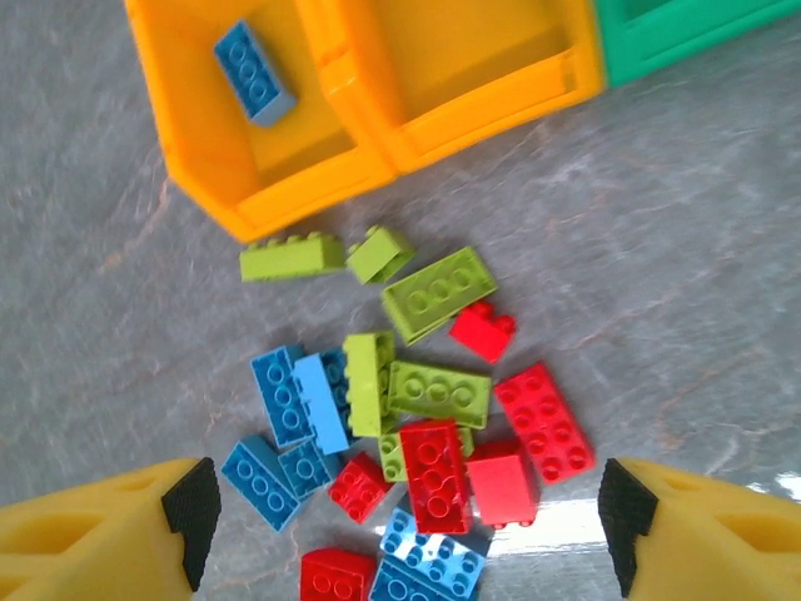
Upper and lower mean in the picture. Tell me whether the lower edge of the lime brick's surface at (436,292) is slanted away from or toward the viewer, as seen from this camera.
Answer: Toward.
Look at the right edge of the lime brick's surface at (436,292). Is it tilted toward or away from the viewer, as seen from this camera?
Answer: Away.
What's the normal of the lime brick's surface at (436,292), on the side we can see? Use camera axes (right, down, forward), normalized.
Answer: (0.25, -0.34, -0.91)
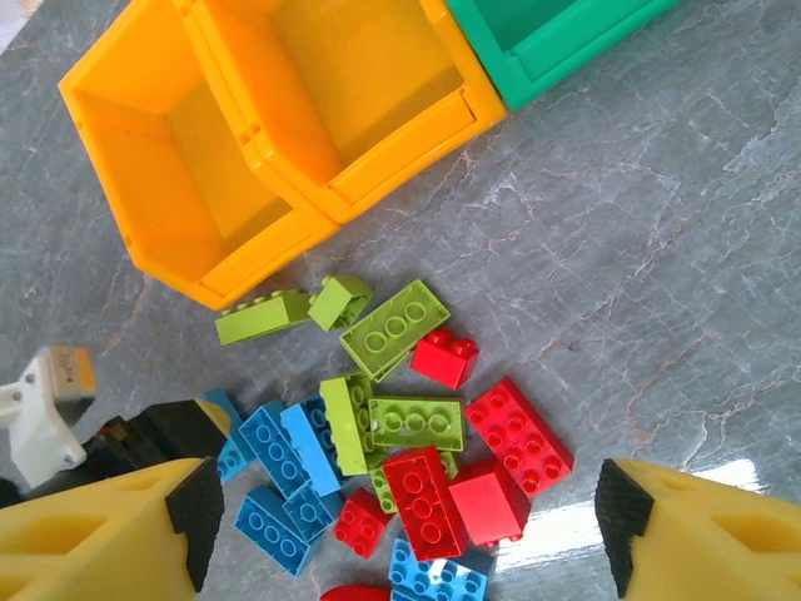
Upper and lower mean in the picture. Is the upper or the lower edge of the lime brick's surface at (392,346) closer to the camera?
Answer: Lower.
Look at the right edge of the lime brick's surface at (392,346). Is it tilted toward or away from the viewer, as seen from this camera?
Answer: Away.
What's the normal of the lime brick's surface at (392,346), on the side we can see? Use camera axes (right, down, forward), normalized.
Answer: (0.16, -0.39, -0.91)
